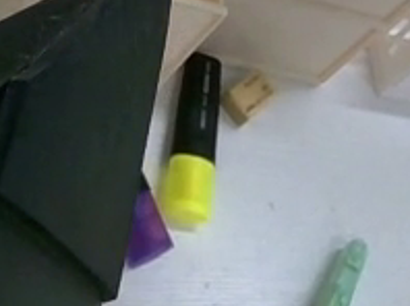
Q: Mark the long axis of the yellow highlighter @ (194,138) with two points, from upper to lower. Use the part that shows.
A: (205,53) and (182,228)
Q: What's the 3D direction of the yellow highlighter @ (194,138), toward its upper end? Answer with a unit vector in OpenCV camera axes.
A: x=0.09, y=-0.88, z=0.46
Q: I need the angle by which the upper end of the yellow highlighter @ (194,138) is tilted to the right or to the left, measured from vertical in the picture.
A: 7 deg to the right
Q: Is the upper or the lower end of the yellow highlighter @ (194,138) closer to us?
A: the lower end
